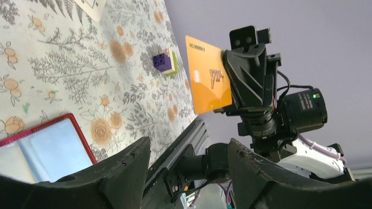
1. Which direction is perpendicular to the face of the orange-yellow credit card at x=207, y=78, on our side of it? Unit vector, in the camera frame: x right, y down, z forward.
[0.82, -0.06, -0.56]
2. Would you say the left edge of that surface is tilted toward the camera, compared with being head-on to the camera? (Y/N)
Y
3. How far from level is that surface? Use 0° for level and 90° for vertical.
17°
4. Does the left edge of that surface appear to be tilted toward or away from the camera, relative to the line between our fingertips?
Toward the camera
